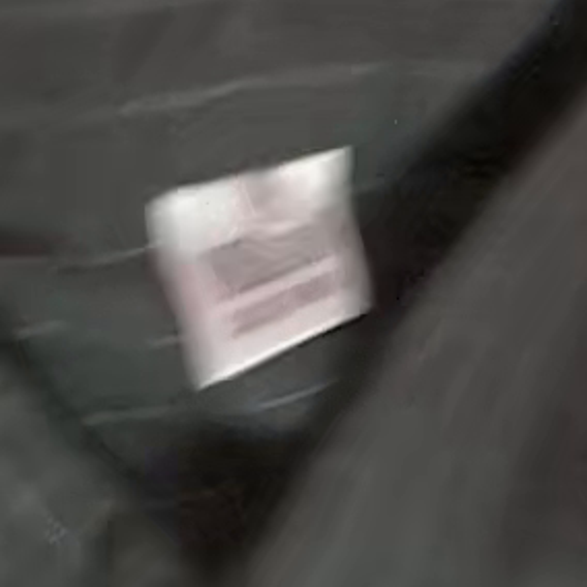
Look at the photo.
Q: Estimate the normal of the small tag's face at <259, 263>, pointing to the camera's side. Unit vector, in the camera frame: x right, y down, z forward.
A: (0.63, 0.23, -0.74)
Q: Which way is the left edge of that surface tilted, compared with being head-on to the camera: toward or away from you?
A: Toward me.
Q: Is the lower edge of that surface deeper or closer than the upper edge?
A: Deeper.
